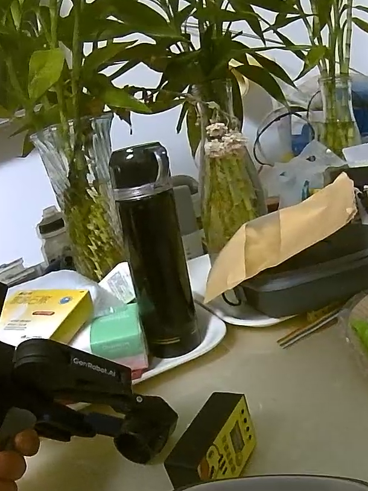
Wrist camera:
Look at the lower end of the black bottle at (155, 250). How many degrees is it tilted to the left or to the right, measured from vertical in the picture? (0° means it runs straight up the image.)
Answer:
Right by 12 degrees.
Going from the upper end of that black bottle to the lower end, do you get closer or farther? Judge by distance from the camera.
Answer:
Farther.
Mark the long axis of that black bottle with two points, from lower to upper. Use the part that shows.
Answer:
(179, 356) and (135, 145)
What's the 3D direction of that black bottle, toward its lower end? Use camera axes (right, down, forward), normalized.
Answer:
[0.19, 0.95, 0.25]
